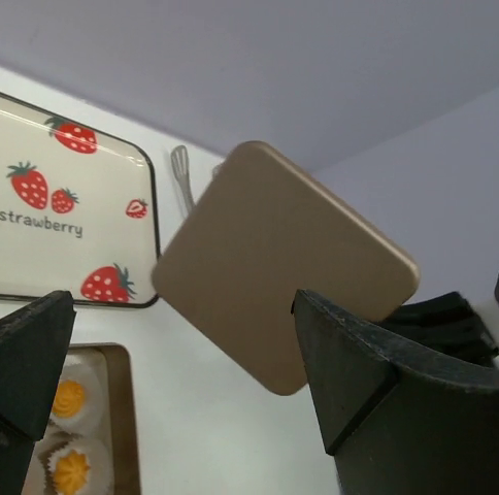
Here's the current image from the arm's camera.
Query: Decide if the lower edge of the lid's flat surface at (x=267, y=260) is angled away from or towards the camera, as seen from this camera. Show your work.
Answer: Normal (right, down, forward): (-0.30, 0.28, -0.91)
Result: away
